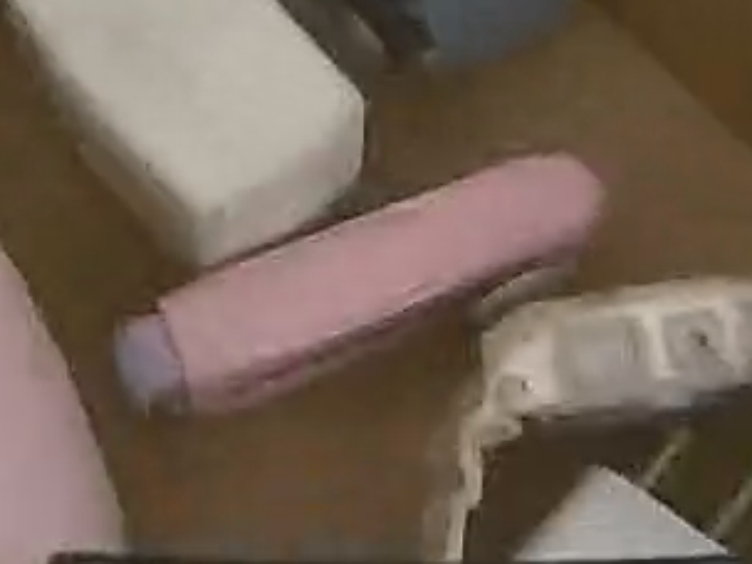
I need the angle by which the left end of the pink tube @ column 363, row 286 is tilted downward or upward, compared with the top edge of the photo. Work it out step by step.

Ends: left column 122, row 384; right column 601, row 181
Result: down by 23 degrees

